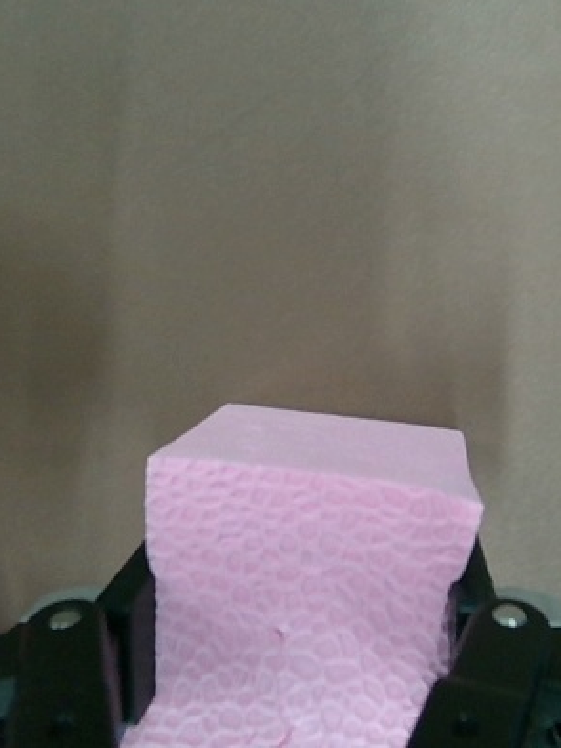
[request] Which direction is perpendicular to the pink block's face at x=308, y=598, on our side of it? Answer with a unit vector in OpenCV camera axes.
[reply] (-0.14, 0.05, -0.99)
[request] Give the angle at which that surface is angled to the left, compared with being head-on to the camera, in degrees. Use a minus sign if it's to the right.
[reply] 6
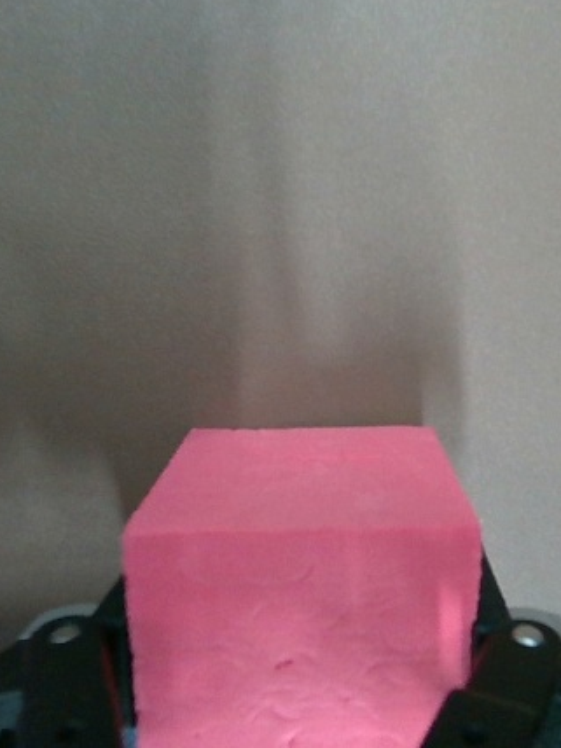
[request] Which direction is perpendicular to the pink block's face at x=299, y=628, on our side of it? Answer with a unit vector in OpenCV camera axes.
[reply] (-0.03, 0.17, -0.99)
